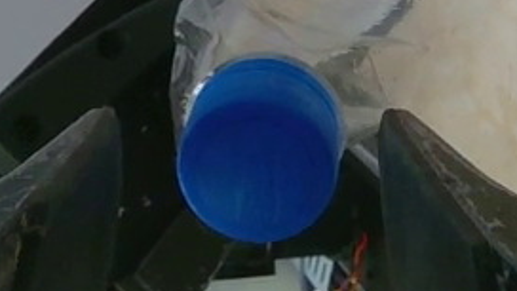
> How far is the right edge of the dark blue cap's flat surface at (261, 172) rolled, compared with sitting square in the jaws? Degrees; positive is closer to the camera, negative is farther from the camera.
3
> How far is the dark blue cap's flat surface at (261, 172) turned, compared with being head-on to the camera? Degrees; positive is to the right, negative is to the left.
-4
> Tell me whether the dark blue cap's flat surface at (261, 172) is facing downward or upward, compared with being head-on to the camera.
Down
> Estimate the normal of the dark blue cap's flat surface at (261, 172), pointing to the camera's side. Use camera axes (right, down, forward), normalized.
[-0.06, 0.37, -0.93]
